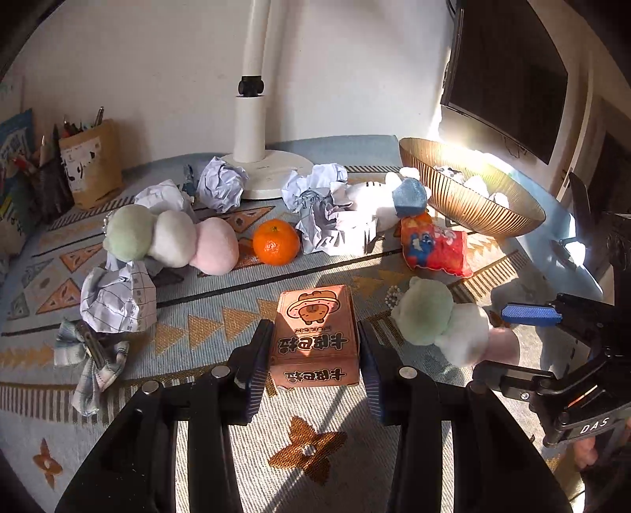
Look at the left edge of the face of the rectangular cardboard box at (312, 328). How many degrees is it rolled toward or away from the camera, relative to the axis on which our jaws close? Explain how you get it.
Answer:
Normal (right, down, forward): (-0.14, -0.86, -0.49)
Line between the fingertips: (1.00, 0.01, 0.02)
Result: away from the camera by 9°
